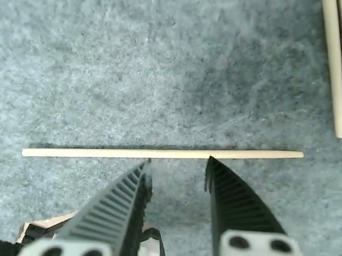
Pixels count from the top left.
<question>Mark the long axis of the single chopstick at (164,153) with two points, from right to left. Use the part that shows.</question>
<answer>(303,155) and (22,152)</answer>
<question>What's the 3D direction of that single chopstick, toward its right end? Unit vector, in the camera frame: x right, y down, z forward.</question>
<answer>[1.00, 0.01, 0.01]</answer>
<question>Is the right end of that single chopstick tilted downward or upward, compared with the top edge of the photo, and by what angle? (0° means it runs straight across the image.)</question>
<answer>1° down</answer>
